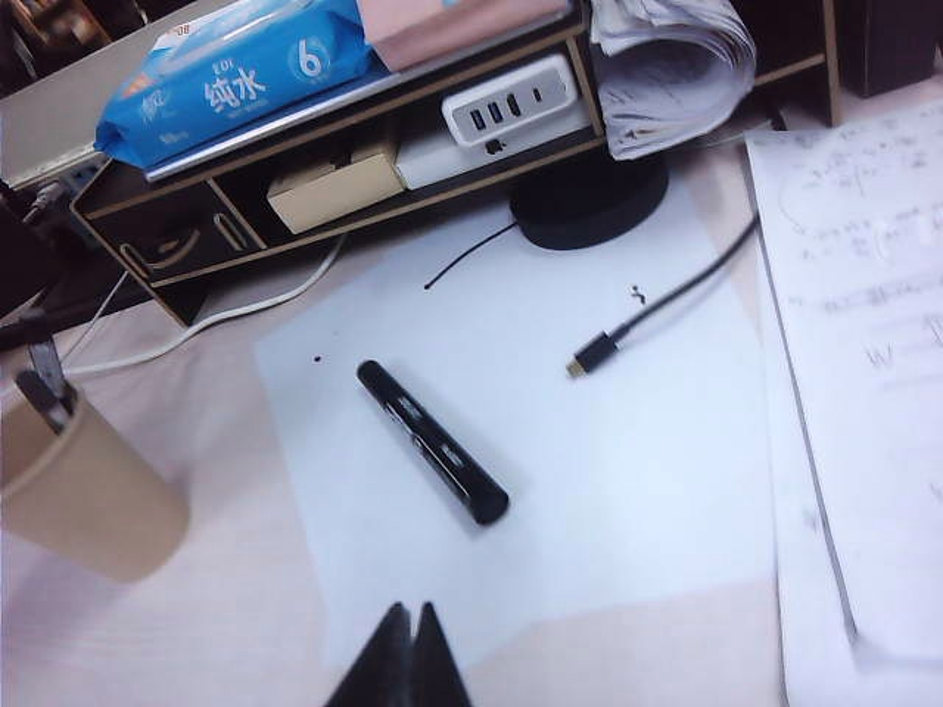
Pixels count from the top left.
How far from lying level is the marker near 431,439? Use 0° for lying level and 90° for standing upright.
1 deg
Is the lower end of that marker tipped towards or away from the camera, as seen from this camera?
towards
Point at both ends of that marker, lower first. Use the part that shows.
499,516 and 363,363
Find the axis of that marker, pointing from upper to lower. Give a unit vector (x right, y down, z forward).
x=0.50, y=0.41, z=-0.77
